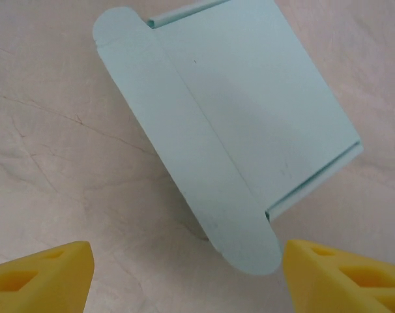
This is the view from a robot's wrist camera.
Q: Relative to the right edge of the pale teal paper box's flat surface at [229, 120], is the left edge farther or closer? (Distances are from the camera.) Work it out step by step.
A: Normal (right, down, forward): (0.29, -0.20, -0.94)
Result: closer
